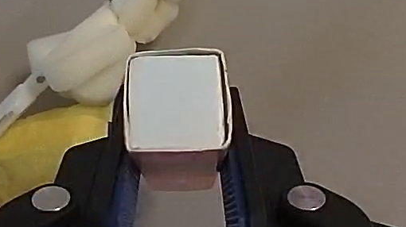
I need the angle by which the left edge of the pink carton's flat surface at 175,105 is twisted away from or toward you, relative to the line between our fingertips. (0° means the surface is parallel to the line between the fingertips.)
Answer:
Away by 5 degrees.
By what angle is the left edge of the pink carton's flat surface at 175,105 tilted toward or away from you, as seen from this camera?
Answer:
Away by 5 degrees.
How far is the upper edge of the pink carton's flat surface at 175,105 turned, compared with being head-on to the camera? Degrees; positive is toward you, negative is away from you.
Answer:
-20
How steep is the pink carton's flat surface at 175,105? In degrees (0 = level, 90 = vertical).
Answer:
12 degrees.
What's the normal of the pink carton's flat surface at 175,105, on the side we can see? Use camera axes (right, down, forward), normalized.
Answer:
[-0.04, -0.33, -0.94]
